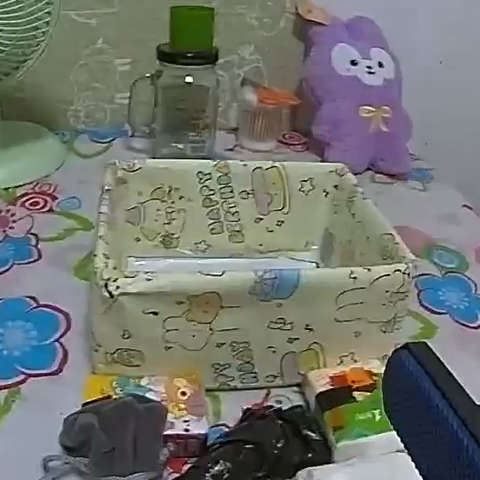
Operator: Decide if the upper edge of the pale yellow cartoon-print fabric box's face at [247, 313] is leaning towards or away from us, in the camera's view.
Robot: Towards
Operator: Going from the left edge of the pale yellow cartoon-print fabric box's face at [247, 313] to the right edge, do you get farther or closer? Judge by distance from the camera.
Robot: Farther
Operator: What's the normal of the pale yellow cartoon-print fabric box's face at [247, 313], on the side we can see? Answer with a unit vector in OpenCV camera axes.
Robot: [0.20, 0.54, -0.82]
